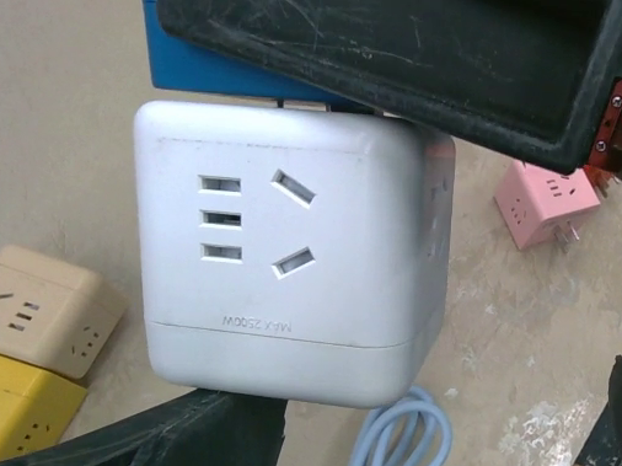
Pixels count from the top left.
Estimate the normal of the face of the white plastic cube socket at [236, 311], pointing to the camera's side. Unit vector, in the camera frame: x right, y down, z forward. [-0.35, 0.11, -0.93]
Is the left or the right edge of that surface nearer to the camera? the right edge
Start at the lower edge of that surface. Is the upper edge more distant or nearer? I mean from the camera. nearer
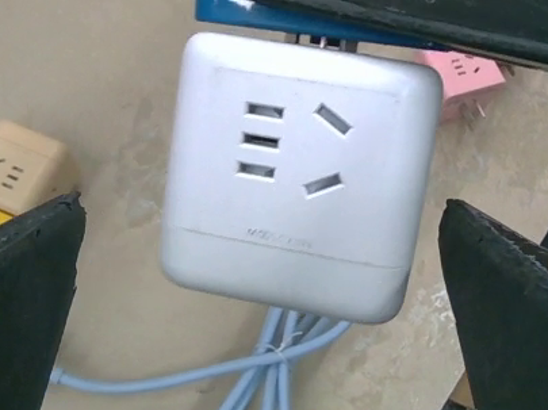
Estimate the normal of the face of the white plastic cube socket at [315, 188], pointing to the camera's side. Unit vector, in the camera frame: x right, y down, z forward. [-0.18, 0.21, -0.96]
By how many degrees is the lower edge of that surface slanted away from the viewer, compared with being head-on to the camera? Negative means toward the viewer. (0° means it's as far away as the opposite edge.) 11
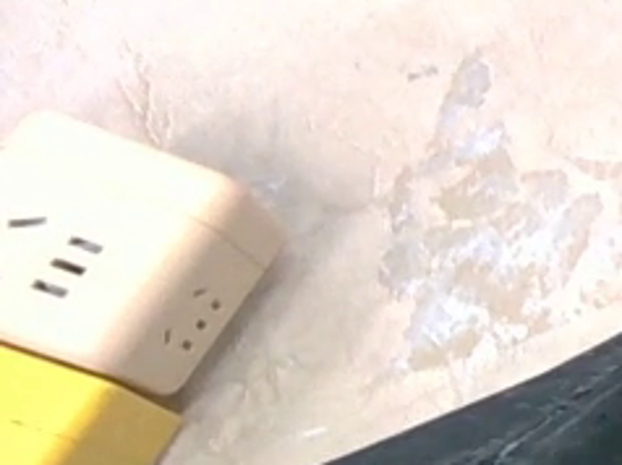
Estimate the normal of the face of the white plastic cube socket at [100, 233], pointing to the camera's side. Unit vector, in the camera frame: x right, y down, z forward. [-0.22, -0.25, -0.94]
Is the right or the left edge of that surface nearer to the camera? the right edge
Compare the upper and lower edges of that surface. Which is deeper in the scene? the upper edge
